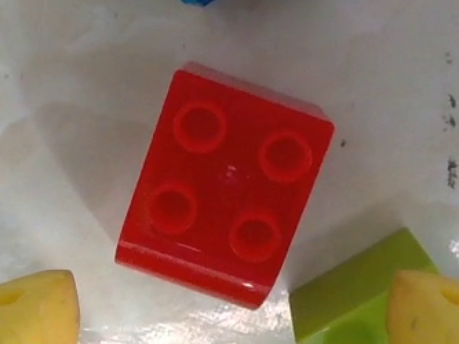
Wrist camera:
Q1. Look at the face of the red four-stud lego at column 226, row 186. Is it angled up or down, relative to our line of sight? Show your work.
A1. Normal (right, down, forward): [-0.03, 0.27, -0.96]
Result: down

